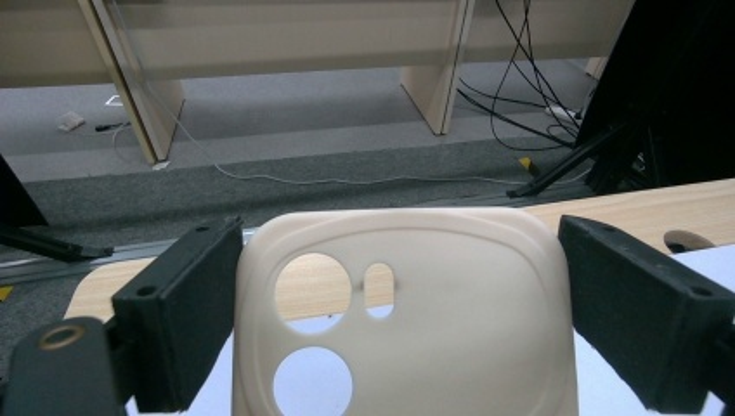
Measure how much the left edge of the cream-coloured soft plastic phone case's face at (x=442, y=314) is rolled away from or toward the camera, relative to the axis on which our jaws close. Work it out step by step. Normal (right, down, forward): [-0.01, -0.01, -1.00]
Line between the fingertips: [1.00, 0.00, 0.00]
Result: 0 degrees
